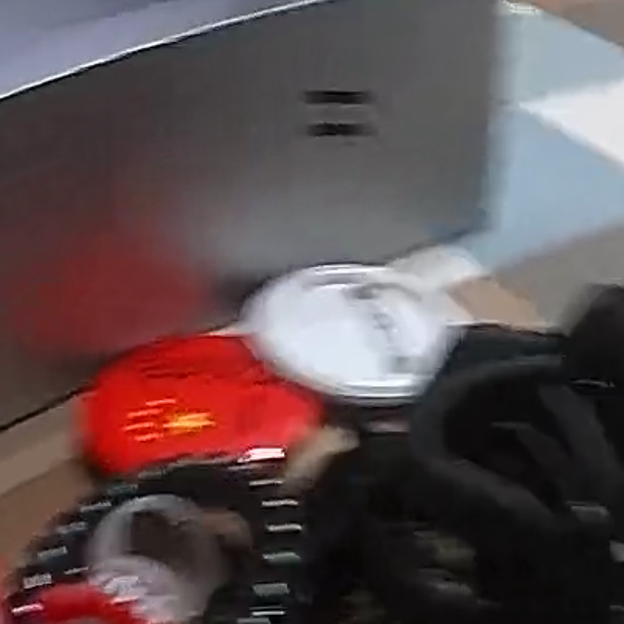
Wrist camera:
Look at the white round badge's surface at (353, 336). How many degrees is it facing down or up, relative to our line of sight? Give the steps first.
Normal (right, down, forward): (0.09, -0.82, -0.56)
Result: up by 54 degrees
